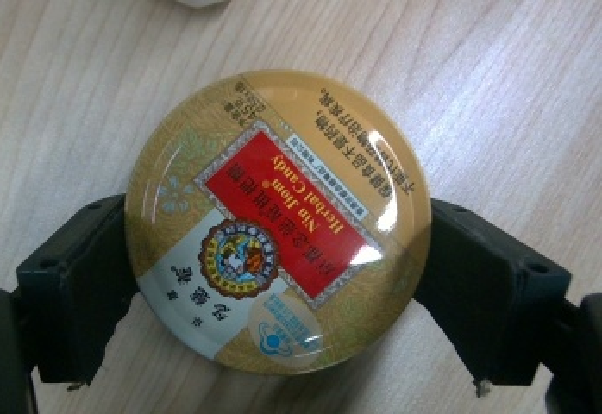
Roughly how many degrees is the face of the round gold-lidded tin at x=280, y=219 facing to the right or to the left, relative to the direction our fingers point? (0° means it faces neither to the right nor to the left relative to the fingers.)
1 degree left.
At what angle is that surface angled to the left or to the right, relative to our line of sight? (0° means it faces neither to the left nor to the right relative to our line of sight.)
6 degrees right.
